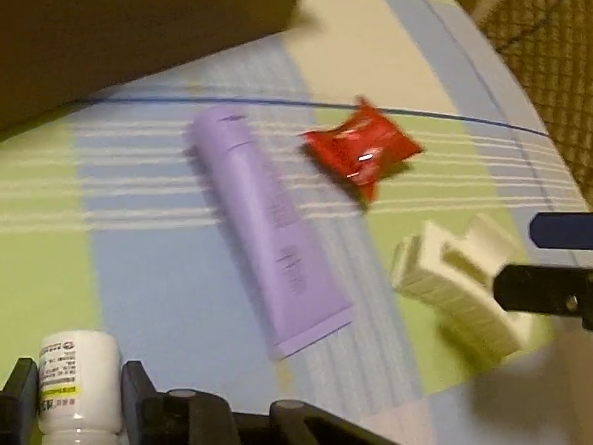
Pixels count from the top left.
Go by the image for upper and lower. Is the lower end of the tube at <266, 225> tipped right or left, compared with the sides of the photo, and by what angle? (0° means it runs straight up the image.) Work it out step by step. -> Ends: lower <319, 343>; upper <204, 110>
Result: Right by 26°.
